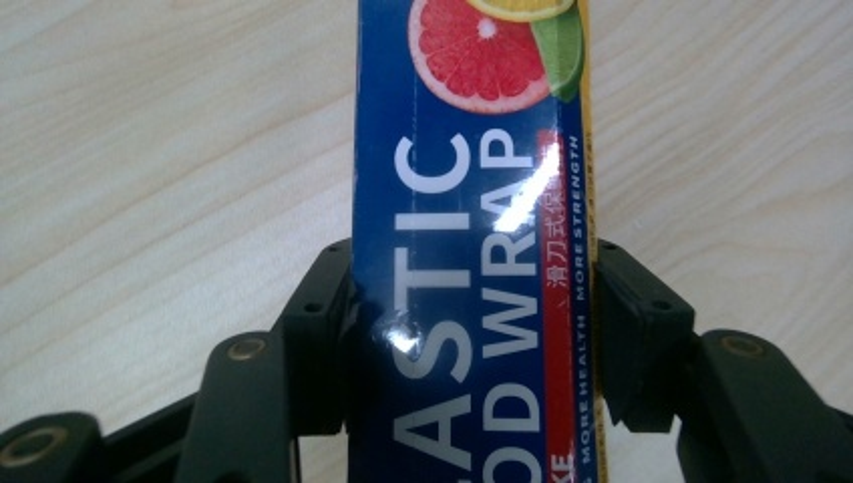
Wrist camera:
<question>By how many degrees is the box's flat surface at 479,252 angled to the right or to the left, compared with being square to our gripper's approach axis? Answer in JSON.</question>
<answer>{"direction": "left", "degrees": 4}</answer>
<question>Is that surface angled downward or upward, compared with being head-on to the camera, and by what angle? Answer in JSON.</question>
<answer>{"direction": "up", "degrees": 9}</answer>
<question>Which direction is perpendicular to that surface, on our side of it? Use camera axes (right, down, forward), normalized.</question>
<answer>x=-0.07, y=-0.18, z=-0.98</answer>
